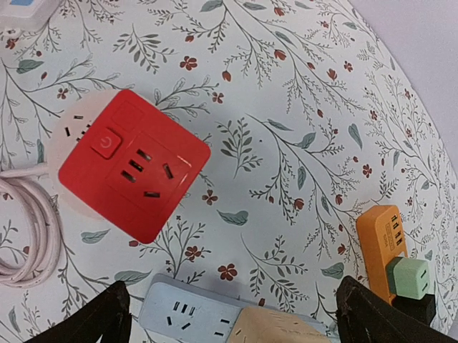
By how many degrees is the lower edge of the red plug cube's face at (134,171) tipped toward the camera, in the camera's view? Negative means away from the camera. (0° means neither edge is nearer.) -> 6
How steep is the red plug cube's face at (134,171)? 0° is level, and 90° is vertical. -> 2 degrees
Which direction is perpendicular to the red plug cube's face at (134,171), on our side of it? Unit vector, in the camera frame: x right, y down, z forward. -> (0.30, -0.11, -0.95)
